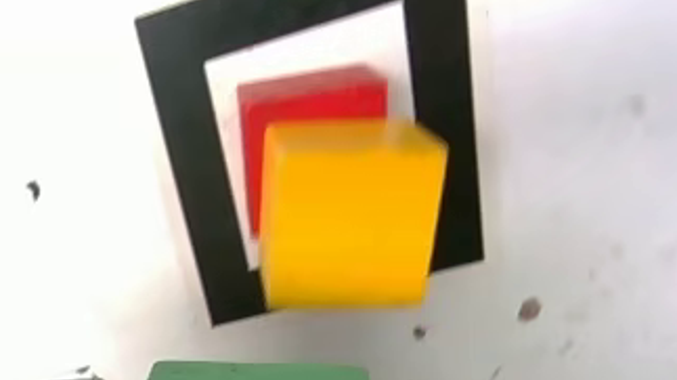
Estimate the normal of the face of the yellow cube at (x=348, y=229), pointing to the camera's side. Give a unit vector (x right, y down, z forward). (0.13, 0.22, -0.97)
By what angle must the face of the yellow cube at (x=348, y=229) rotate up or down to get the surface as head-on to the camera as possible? Turn it 15 degrees up.
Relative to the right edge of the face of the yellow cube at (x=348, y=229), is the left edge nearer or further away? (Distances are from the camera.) Nearer.
